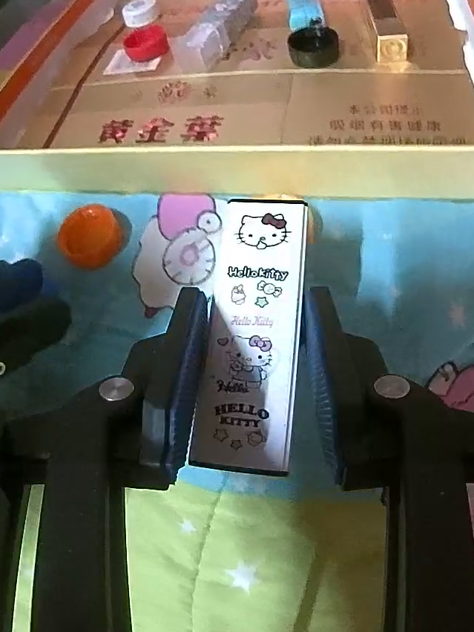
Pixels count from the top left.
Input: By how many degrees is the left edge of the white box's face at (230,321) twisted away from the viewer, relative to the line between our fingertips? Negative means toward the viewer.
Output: 8
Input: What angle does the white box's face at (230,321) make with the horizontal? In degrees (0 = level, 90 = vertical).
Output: 8 degrees.
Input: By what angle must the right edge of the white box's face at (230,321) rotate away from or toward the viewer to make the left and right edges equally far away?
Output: Turn it away from the viewer by 11 degrees.
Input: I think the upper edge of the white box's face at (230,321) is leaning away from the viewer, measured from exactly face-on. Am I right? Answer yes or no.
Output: Yes.
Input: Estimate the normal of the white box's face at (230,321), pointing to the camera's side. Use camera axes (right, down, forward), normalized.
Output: (-0.17, -0.27, -0.95)
